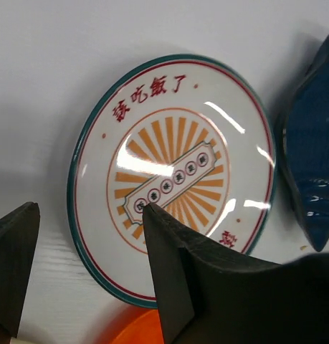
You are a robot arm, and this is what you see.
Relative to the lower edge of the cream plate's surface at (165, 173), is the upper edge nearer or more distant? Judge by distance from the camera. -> nearer
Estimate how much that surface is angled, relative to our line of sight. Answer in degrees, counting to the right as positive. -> 36
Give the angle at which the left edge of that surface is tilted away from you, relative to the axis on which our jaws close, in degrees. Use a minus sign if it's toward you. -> -23
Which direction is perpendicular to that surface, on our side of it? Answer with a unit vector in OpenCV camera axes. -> [0.58, 0.13, -0.80]
